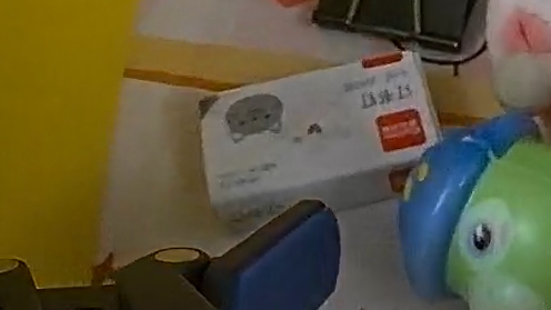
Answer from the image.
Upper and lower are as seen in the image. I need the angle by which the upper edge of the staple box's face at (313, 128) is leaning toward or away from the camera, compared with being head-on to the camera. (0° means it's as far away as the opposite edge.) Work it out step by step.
Normal (right, down, forward): (-0.21, -0.50, -0.84)
Result: Away by 32 degrees
